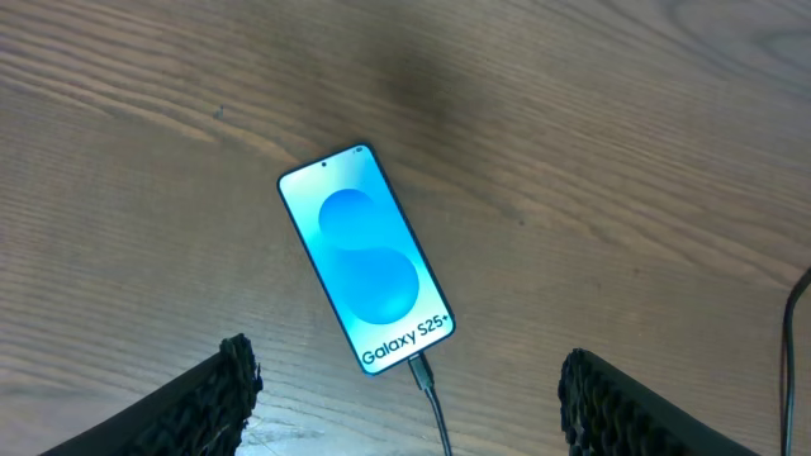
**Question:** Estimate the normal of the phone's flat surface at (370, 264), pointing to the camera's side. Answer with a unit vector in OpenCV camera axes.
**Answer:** [0.14, -0.14, -0.98]

